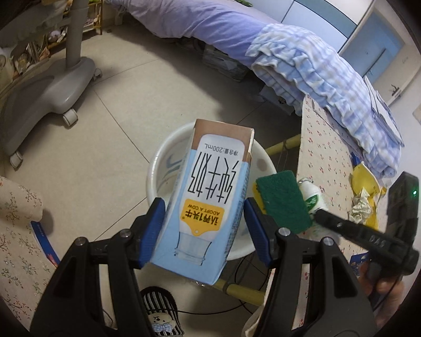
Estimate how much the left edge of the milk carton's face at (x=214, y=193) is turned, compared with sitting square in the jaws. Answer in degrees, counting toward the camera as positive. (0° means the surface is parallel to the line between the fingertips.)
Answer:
-6
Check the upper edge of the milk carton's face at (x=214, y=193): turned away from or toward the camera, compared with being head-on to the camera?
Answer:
away from the camera
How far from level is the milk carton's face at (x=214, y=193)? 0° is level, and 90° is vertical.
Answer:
22°
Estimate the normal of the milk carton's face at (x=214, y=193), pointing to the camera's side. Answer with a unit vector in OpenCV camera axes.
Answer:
[-0.05, -0.29, -0.96]
